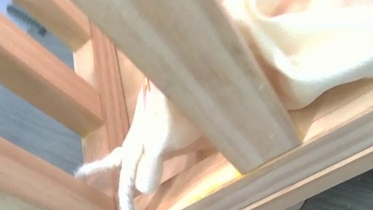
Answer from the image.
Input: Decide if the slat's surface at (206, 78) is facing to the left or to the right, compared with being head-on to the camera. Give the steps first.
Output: Normal (right, down, forward): (0.22, 0.65, -0.73)
Result: to the right
